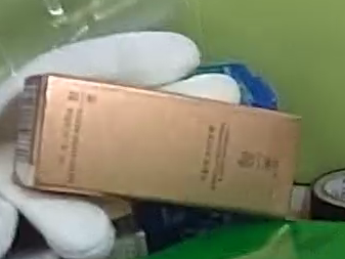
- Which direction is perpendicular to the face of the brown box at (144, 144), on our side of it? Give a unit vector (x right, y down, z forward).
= (0.27, -0.12, -0.95)
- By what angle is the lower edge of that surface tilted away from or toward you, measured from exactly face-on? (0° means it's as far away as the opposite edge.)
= 6 degrees toward me
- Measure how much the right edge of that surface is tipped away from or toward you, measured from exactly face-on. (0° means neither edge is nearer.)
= 14 degrees away from me
